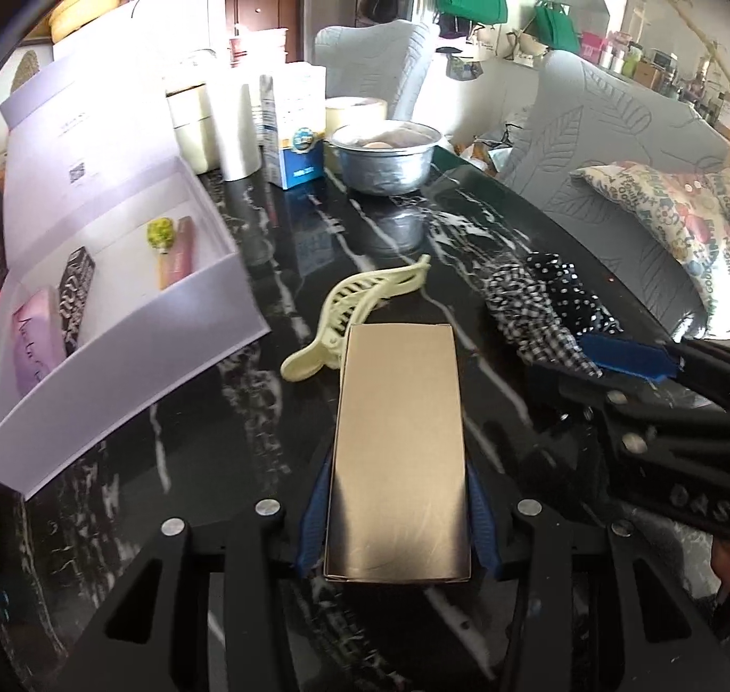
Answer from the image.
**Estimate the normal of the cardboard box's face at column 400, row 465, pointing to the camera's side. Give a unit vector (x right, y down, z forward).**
[-0.08, -0.65, -0.75]

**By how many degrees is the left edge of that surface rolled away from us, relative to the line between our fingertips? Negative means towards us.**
1

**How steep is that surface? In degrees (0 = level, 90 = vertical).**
7°

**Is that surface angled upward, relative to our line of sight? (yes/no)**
yes

